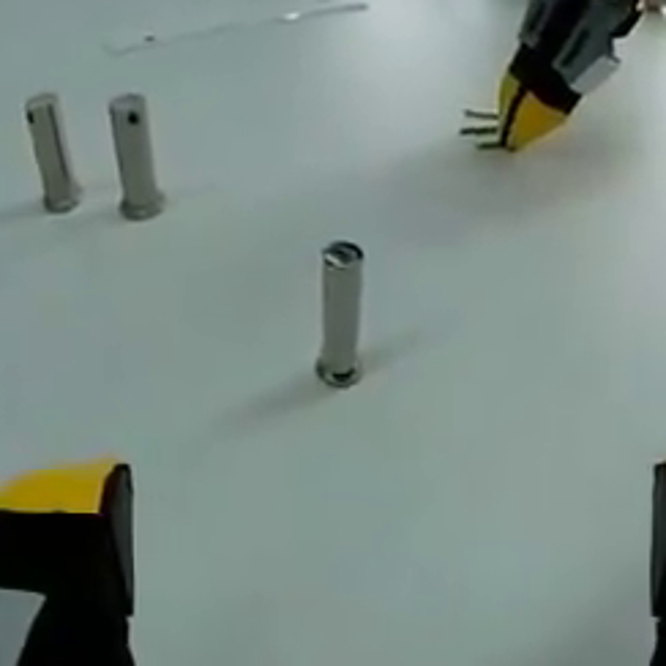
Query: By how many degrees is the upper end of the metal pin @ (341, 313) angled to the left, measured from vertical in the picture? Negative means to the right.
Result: -2
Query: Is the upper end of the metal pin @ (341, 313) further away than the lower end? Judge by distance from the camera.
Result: no
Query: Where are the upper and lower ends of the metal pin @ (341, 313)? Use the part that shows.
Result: (344, 241) and (338, 385)
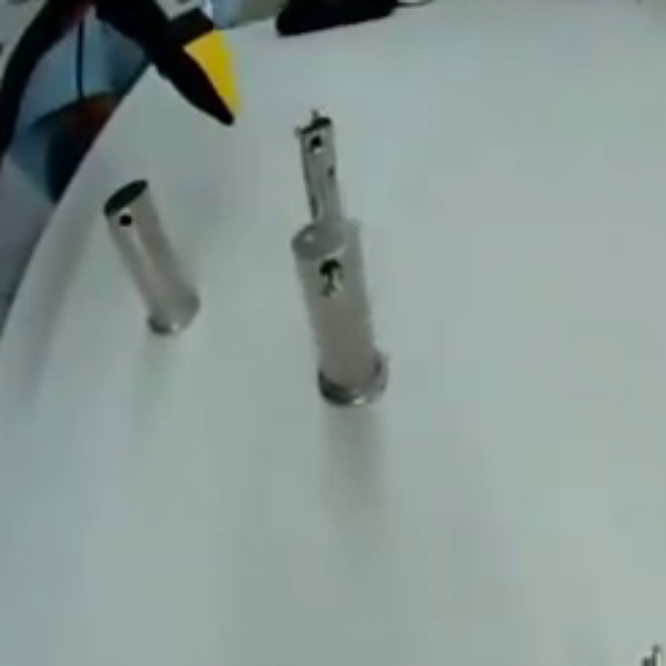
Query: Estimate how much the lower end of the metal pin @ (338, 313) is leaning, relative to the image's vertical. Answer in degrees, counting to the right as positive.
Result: 11
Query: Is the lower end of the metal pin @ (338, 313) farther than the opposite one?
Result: yes
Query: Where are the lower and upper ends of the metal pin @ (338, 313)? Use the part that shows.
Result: (359, 404) and (323, 222)
